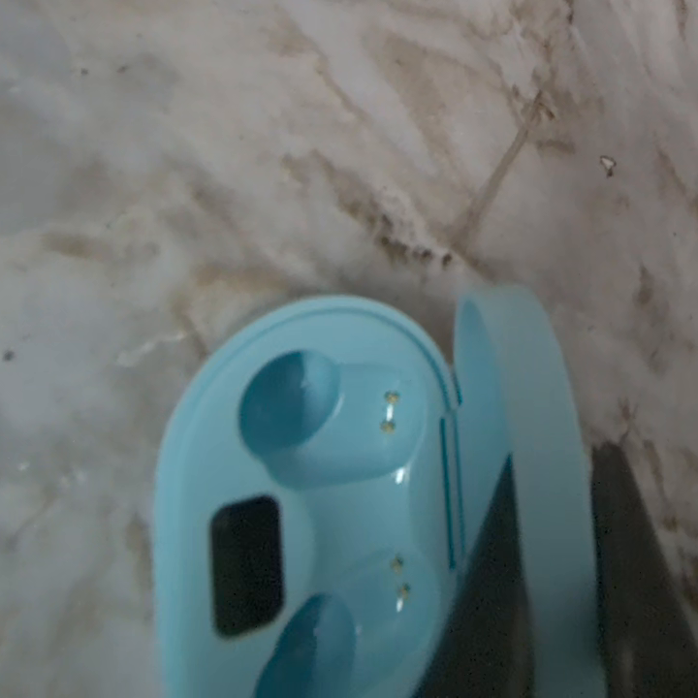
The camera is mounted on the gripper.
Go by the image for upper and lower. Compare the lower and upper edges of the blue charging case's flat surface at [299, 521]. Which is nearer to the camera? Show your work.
Normal (right, down, forward): (0.20, 0.19, -0.96)
Result: The upper edge

